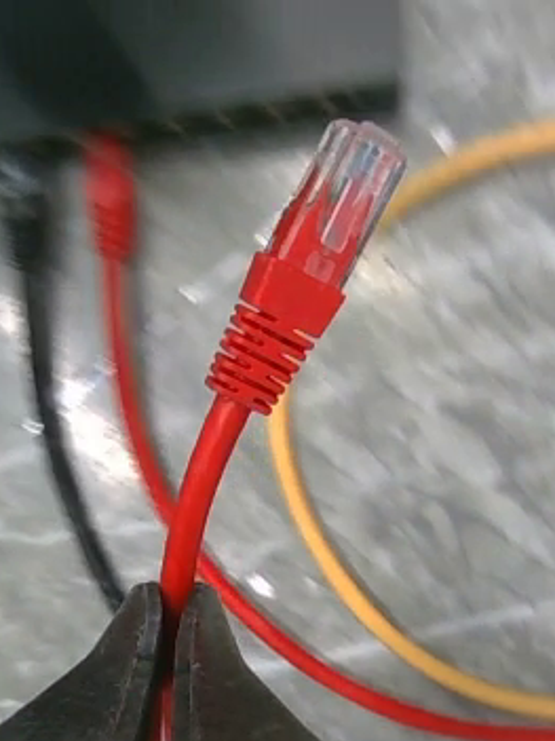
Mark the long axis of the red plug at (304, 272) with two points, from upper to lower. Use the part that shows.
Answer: (381, 129) and (234, 403)
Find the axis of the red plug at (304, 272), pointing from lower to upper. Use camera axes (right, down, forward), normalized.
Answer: x=0.48, y=-0.87, z=-0.08
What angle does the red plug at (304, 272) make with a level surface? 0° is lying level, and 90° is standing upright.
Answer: 6°
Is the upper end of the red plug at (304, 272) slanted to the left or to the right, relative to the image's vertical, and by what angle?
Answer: 28° right
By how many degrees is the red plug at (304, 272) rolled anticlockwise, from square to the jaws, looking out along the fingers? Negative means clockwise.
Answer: -32
